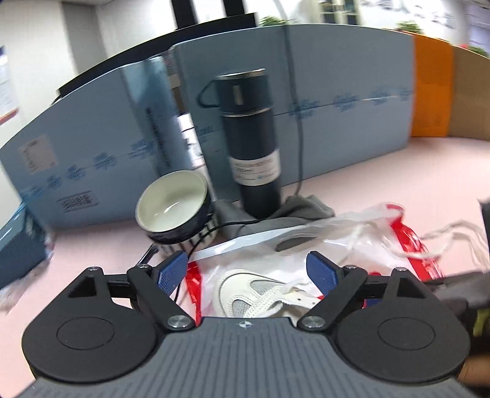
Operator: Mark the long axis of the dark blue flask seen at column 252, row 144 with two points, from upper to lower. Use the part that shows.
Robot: column 238, row 71 and column 265, row 218
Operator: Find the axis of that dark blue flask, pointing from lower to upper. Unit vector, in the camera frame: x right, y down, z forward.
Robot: x=-0.18, y=-0.78, z=-0.59
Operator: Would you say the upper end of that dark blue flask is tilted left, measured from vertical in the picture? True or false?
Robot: true
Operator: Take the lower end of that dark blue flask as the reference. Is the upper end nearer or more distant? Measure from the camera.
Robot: nearer
